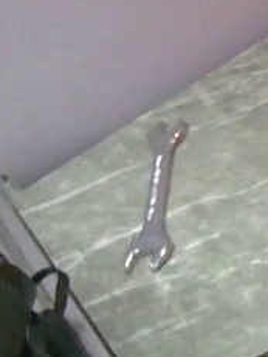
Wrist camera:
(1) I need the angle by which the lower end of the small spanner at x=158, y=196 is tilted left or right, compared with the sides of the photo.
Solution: left by 7 degrees
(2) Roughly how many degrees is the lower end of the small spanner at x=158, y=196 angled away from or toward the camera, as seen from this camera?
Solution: toward by 48 degrees
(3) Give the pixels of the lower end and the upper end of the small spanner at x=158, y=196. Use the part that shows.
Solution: x=148, y=274 and x=168, y=117
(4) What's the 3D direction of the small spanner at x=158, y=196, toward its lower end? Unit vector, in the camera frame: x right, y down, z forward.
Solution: [-0.12, 0.66, -0.74]
